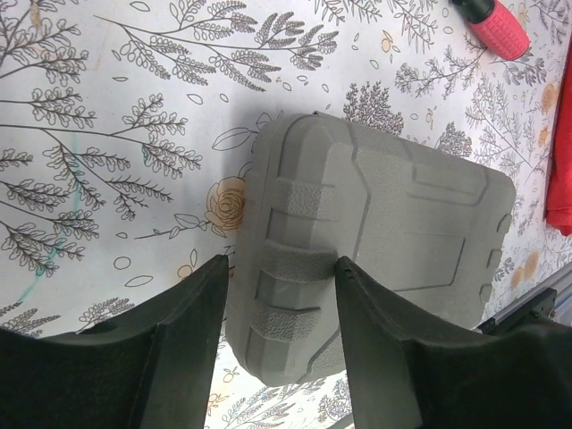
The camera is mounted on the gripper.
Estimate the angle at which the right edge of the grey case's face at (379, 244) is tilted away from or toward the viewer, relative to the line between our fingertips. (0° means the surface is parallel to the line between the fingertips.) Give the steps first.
Normal (right, down, forward): x=0.57, y=0.23, z=-0.79
Line between the fingertips: x=1.00, y=0.00, z=0.00
Result: 34 deg away from the viewer
